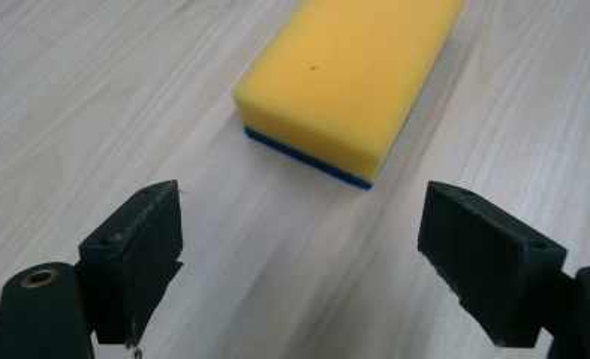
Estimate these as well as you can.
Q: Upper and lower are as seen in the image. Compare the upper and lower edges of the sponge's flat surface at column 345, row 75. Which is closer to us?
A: The lower edge.
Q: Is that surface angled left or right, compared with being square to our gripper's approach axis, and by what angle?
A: Left by 7°.
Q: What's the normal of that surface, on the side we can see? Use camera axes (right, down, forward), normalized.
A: (-0.03, -0.39, -0.92)
